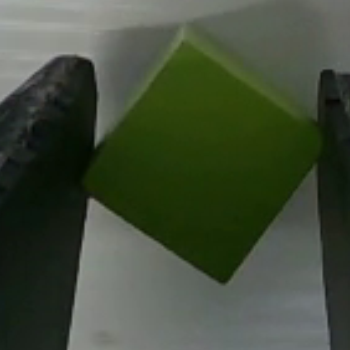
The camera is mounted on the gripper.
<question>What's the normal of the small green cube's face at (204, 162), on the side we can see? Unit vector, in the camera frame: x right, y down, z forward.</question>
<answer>x=-0.07, y=0.25, z=-0.97</answer>
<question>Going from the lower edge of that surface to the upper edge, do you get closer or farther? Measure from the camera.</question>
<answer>closer</answer>
